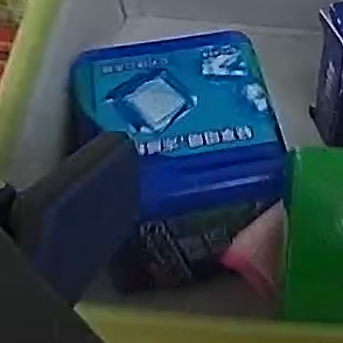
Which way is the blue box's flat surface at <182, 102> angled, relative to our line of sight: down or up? Up.
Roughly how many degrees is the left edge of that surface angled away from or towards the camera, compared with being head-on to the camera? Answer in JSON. {"direction": "away", "degrees": 3}
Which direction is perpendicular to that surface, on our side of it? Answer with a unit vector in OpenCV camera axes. (-0.05, -0.55, -0.83)
